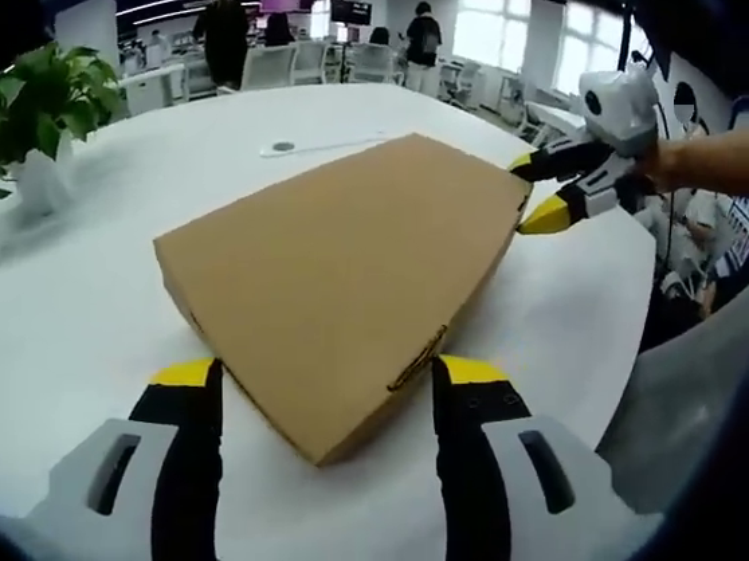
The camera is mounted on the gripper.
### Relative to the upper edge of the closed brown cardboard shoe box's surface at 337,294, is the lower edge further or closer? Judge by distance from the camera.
Closer

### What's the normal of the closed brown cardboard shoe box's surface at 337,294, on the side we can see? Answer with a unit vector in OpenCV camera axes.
x=0.15, y=-0.65, z=-0.74

